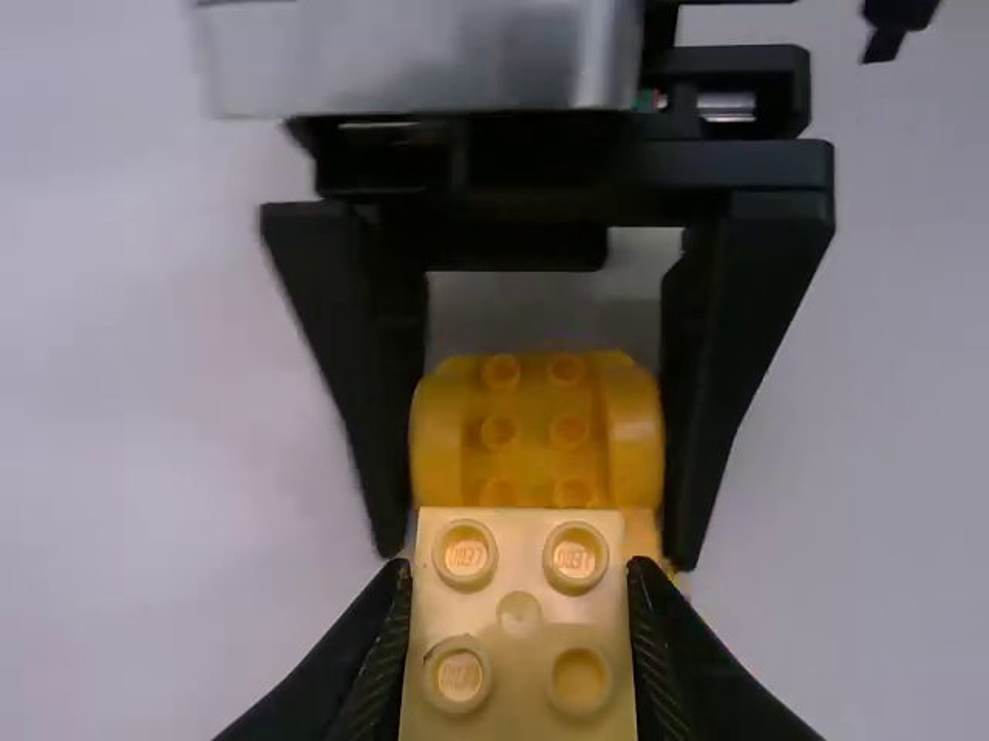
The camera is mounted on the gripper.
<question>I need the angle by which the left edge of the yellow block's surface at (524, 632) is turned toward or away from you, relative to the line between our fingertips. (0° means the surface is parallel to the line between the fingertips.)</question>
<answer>Toward me by 1°.</answer>
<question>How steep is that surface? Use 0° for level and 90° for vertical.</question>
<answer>5°.</answer>
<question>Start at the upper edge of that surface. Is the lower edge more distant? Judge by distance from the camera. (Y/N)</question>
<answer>N</answer>
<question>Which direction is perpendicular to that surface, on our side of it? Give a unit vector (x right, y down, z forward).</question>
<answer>(-0.01, -0.55, -0.84)</answer>
